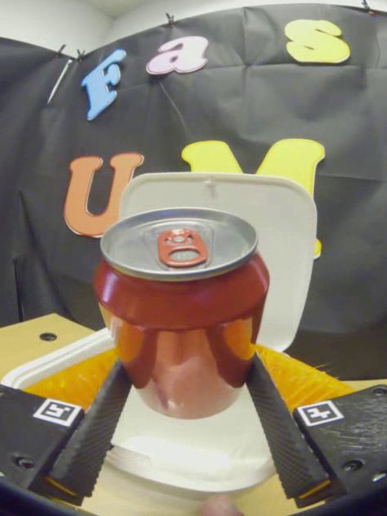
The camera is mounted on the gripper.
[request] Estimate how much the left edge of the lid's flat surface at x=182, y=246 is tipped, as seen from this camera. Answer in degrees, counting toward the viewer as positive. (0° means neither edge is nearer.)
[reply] -4
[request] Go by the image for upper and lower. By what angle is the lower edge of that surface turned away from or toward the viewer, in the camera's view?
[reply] Toward the viewer by 55 deg
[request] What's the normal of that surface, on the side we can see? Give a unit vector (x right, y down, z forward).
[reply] (-0.01, -0.79, -0.61)
